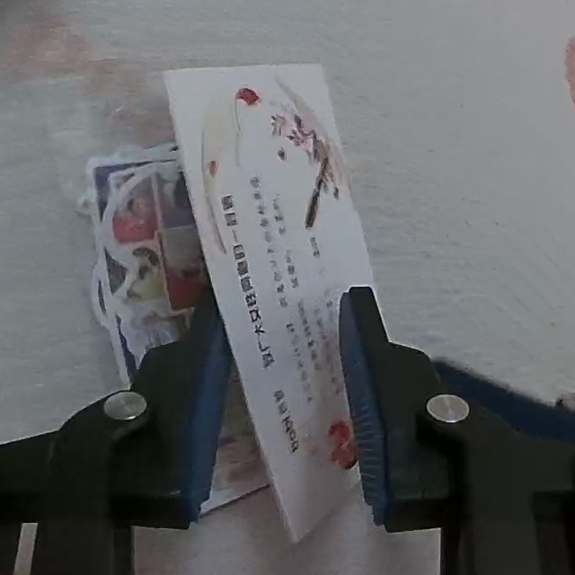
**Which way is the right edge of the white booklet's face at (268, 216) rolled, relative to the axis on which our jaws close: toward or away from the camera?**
away

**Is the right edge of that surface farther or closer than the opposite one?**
farther

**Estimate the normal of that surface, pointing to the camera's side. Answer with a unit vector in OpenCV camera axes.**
[0.70, -0.05, -0.72]

